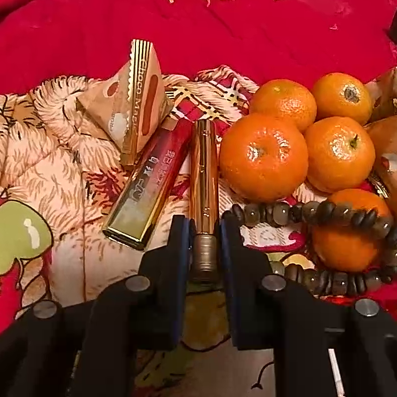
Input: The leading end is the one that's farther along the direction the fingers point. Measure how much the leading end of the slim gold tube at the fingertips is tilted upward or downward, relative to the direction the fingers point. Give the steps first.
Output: Ends: upper <203, 118>; lower <205, 289>
Axis, lower to upper (right, down, forward): x=0.01, y=-0.84, z=0.54
Fingers: x=0.00, y=-0.43, z=0.90
Result: upward by 32 degrees
